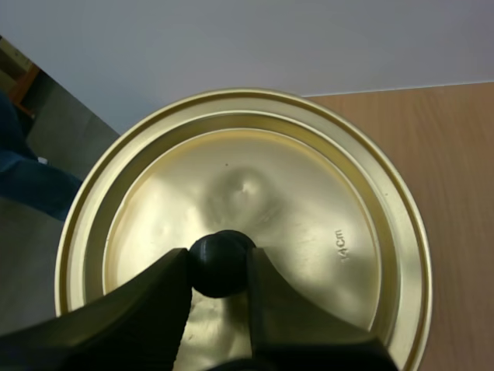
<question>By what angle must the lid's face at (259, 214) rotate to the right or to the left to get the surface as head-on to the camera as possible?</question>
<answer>Turn it right by 7°</answer>
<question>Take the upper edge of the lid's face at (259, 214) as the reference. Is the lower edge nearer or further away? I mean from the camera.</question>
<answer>Nearer</answer>
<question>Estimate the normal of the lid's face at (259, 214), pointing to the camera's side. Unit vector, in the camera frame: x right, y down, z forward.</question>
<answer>x=-0.16, y=-0.23, z=-0.96</answer>
